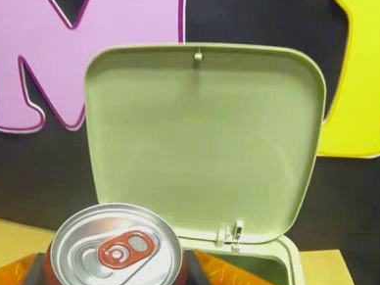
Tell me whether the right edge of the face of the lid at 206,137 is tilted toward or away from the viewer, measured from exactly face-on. toward
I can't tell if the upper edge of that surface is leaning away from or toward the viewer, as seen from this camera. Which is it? toward
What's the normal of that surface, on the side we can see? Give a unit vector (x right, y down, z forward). x=-0.20, y=0.41, z=-0.89
